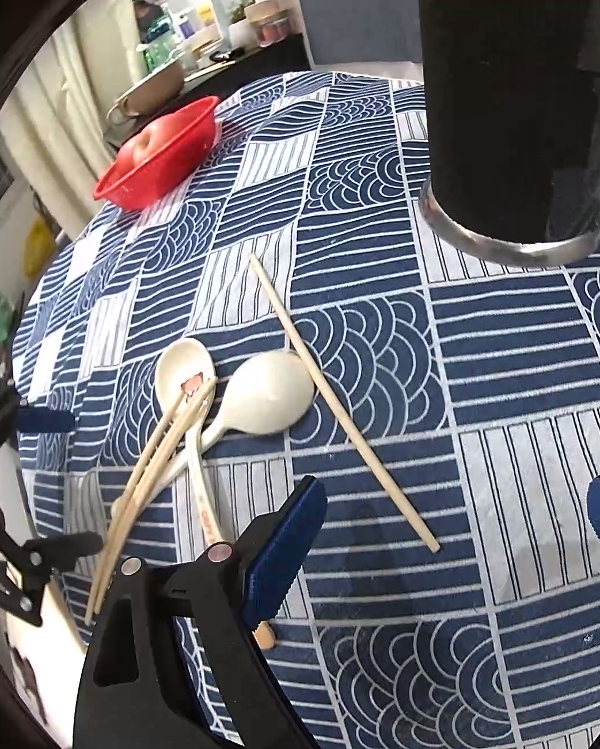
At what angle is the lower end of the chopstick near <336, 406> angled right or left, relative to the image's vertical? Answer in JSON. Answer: {"direction": "right", "degrees": 32}
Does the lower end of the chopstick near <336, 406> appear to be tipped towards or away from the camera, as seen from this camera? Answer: towards
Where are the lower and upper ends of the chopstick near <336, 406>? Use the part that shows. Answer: <438, 550> and <250, 251>
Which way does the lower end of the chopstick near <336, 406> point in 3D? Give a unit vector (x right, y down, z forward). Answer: (0.42, 0.72, -0.56)
